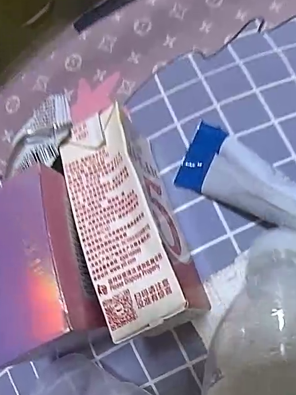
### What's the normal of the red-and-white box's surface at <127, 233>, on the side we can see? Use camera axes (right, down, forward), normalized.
(-0.32, -0.32, -0.89)

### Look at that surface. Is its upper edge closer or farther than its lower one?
farther

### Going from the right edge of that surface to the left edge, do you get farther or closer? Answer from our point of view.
farther

